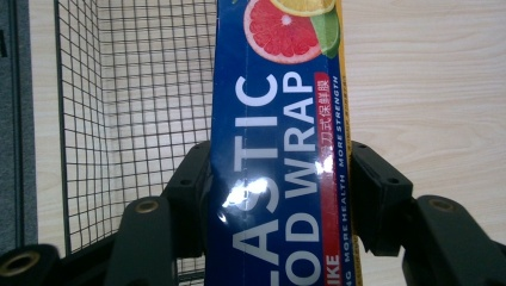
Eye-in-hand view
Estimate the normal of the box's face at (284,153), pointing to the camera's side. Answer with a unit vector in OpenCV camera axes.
x=-0.05, y=-0.22, z=-0.97
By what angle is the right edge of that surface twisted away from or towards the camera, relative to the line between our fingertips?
3° towards
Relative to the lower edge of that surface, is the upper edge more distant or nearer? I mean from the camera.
More distant
